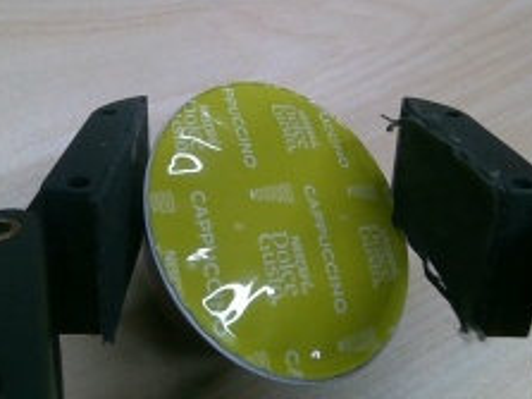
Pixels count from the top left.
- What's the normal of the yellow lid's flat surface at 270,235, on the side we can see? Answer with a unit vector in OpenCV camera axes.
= x=0.24, y=-0.39, z=-0.89
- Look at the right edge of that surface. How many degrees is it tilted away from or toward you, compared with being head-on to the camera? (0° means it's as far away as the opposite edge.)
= away by 16 deg
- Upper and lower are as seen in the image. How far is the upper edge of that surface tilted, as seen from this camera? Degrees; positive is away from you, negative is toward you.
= 20
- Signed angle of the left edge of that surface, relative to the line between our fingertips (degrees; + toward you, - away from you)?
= 11
